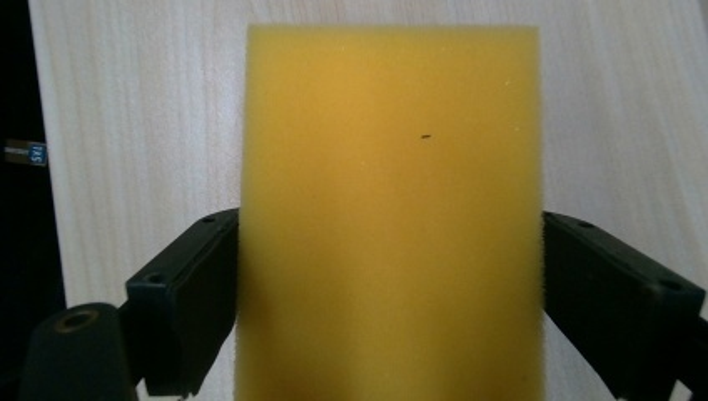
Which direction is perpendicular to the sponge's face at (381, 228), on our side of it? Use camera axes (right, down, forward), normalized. [-0.02, -0.05, -1.00]
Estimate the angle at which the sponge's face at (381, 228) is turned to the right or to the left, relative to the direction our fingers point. to the left by 2°
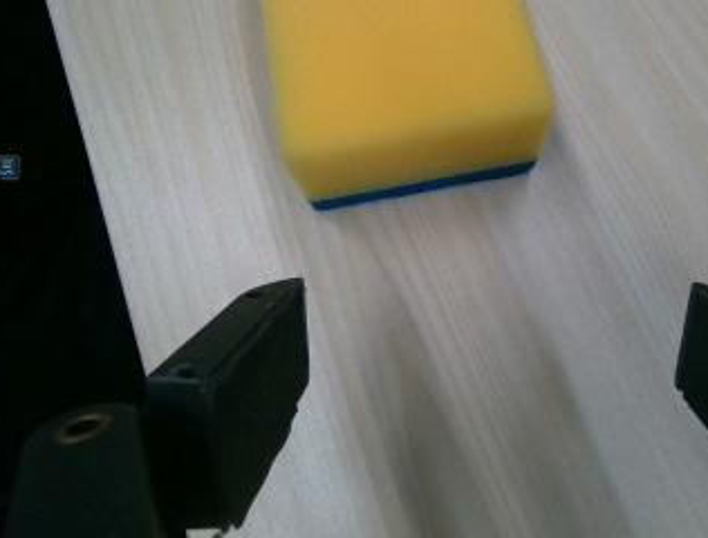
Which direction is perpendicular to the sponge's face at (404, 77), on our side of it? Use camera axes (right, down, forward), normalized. [-0.17, -0.23, -0.96]
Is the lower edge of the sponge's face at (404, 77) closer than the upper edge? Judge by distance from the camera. yep
